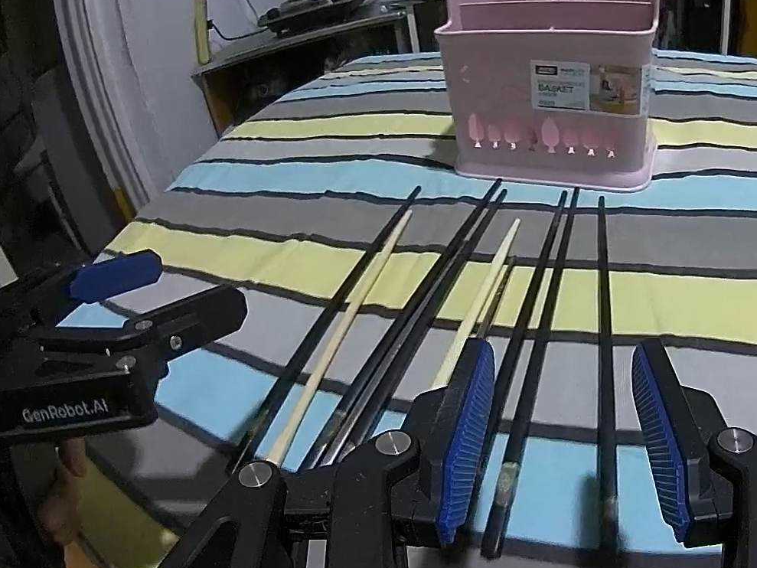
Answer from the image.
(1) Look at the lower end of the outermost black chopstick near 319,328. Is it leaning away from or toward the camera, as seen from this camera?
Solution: toward the camera
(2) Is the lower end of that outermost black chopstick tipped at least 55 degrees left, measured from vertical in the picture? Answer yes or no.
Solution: no
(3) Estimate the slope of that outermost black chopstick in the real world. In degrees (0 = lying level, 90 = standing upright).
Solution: 1 degree
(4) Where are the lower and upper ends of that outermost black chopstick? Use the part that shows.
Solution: 232,475 and 420,186
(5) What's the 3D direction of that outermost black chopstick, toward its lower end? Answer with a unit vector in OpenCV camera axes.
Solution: x=-0.45, y=0.68, z=-0.58
